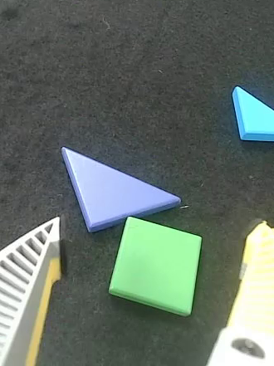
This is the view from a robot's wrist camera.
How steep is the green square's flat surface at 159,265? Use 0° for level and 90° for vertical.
3 degrees
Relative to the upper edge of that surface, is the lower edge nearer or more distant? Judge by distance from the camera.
nearer
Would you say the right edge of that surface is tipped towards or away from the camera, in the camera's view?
away from the camera
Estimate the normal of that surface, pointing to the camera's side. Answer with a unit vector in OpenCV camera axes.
x=0.13, y=-0.41, z=-0.90
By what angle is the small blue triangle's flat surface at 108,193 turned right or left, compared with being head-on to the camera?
right by 4 degrees
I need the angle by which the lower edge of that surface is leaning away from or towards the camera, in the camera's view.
towards the camera by 24 degrees
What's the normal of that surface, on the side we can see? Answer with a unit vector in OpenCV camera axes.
x=0.13, y=-0.43, z=-0.89
